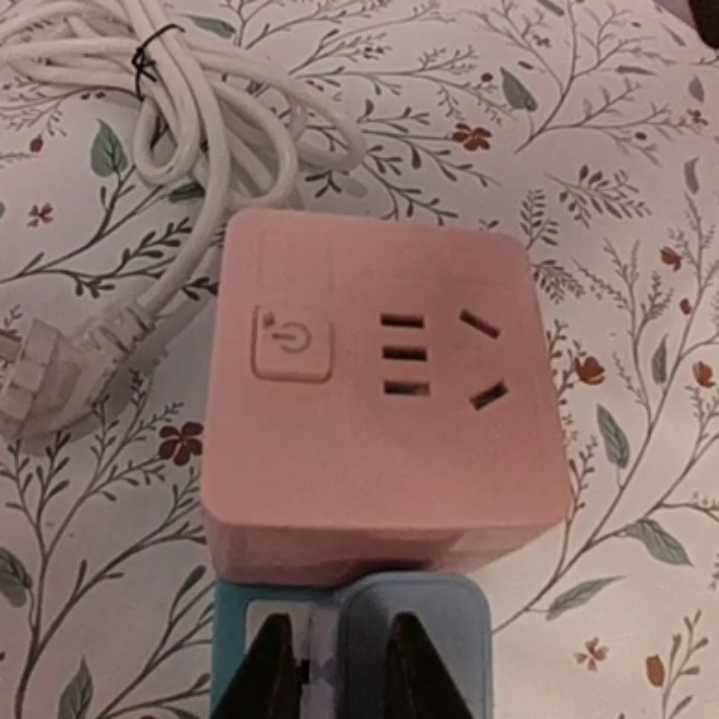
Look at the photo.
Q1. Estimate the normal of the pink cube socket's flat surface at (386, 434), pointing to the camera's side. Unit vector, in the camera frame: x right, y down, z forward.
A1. [0.18, -0.44, -0.88]

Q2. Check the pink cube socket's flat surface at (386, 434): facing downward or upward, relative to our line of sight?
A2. Upward.

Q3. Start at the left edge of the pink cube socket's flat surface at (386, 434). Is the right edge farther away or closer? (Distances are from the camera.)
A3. Farther away.

